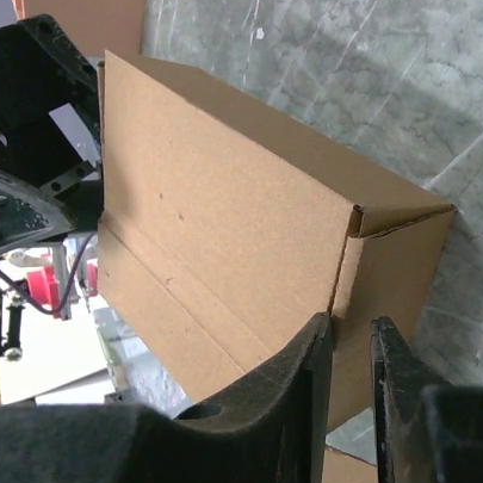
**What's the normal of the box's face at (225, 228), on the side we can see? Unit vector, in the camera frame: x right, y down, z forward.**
(-0.83, 0.16, -0.53)

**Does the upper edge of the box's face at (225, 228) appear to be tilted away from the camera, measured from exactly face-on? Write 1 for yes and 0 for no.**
0

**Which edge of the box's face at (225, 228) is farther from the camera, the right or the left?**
left

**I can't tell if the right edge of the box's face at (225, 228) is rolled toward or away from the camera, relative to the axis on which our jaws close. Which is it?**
toward

